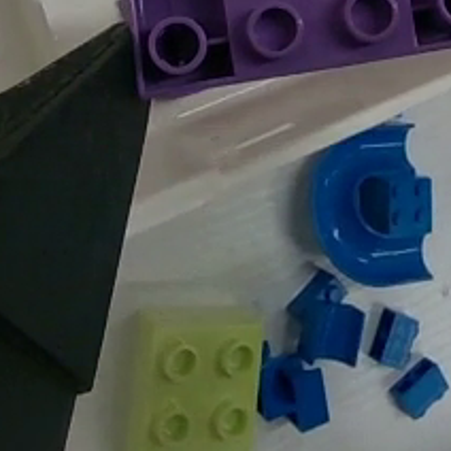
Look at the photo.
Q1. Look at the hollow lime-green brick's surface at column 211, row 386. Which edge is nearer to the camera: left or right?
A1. The left edge

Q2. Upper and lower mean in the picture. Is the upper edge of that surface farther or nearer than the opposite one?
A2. Nearer

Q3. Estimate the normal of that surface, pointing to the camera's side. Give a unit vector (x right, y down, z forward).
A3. (0.32, 0.16, -0.93)

